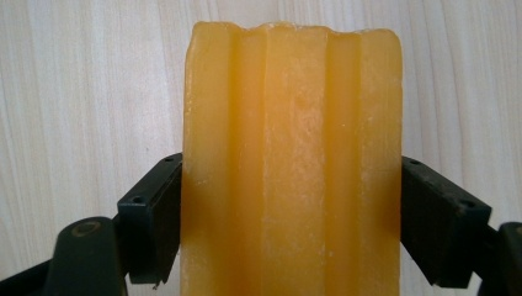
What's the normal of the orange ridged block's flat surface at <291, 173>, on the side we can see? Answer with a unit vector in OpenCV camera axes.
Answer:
(-0.02, -0.06, -1.00)
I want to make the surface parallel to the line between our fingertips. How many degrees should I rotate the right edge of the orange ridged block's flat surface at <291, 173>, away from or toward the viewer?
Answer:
Turn it away from the viewer by 2°
